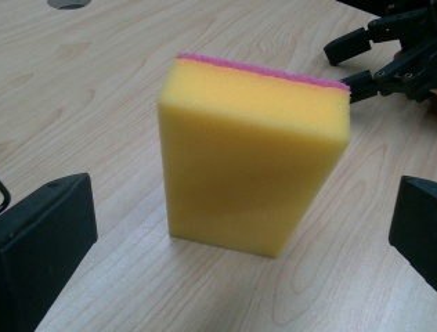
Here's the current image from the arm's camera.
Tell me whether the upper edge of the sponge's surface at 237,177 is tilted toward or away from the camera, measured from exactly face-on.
toward
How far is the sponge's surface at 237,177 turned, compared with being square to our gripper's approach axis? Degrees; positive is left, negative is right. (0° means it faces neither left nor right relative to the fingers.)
13
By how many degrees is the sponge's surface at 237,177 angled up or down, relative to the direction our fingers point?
down by 34 deg
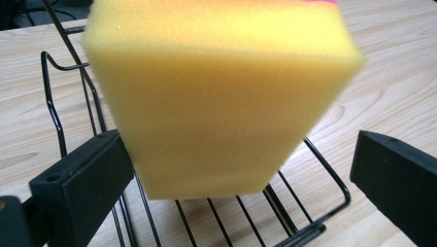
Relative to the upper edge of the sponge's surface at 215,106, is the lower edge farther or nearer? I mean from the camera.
farther
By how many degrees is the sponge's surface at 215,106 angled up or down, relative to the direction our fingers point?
down by 37 deg
